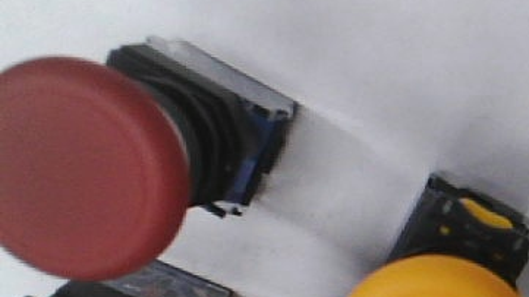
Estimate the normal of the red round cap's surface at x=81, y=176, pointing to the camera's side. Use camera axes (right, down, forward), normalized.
[-0.31, 0.12, -0.94]
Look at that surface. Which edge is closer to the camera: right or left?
Right.
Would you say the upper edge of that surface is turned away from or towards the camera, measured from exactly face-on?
Towards.
